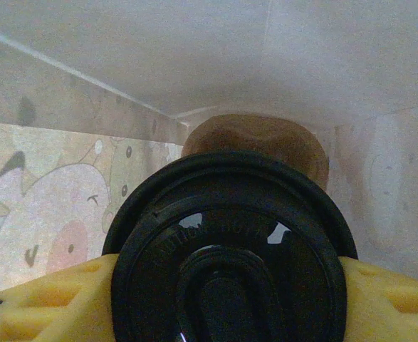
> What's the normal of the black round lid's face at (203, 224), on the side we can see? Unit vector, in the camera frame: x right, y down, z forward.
(-0.07, 0.01, -1.00)
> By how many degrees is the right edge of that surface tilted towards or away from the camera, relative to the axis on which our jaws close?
0°
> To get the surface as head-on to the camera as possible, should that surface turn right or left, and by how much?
Turn it 5° right
